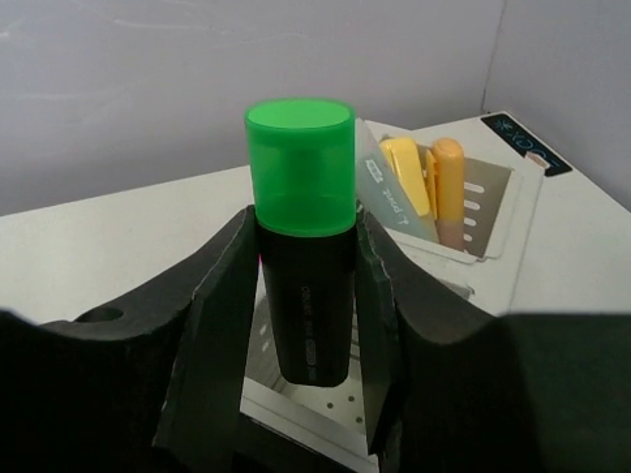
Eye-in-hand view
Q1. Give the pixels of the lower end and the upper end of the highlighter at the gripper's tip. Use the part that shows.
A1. x=316, y=387 and x=298, y=98

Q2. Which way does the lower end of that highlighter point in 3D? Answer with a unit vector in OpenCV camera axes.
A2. [0.05, 0.84, 0.54]

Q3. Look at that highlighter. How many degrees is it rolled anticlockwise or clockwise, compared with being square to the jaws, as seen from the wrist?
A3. 3 degrees anticlockwise

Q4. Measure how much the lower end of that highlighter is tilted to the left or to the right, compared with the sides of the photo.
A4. 4 degrees right

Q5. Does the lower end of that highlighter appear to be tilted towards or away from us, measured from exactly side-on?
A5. away

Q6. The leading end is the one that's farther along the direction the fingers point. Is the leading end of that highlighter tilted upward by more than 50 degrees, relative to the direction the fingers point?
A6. yes

